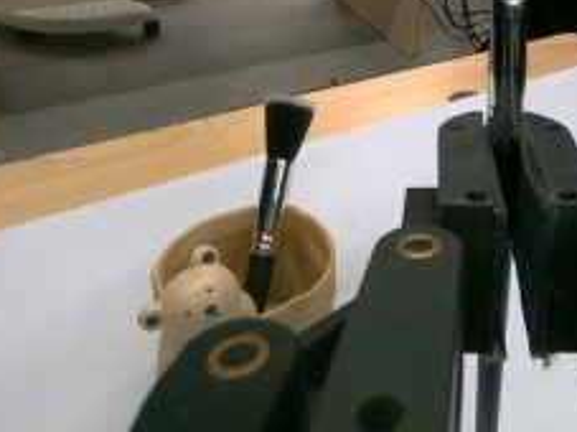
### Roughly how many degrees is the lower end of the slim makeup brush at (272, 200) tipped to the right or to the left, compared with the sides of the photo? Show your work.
Ends: lower (251, 310); upper (292, 97)
Result: Left by 11°.

